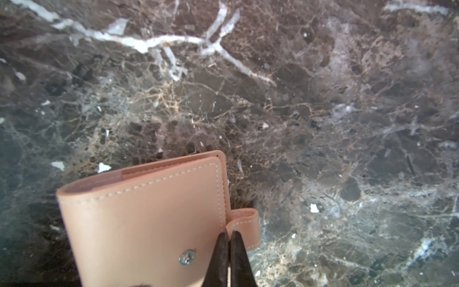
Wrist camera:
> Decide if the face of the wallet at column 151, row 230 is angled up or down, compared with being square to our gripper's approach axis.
up
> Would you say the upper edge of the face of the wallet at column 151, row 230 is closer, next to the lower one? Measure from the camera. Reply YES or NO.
YES
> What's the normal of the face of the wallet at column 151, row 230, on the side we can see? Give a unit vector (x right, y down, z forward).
x=0.42, y=0.08, z=-0.90
